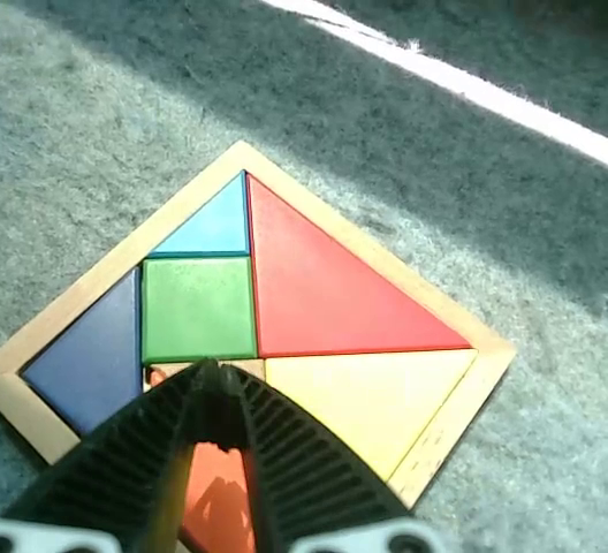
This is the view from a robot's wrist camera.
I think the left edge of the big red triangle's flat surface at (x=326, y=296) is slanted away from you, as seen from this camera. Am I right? No.
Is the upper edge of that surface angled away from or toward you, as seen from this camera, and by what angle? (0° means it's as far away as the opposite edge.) Away by 23°.
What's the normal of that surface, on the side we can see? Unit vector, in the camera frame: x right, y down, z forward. x=0.16, y=-0.41, z=-0.90
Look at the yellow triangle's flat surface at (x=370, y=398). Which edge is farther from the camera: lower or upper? Upper.
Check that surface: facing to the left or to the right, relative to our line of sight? Right.
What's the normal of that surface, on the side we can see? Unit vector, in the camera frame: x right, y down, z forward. x=0.15, y=-0.39, z=-0.91
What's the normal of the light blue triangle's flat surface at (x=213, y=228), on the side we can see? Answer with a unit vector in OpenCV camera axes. x=0.14, y=-0.42, z=-0.90
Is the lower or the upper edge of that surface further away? Upper.
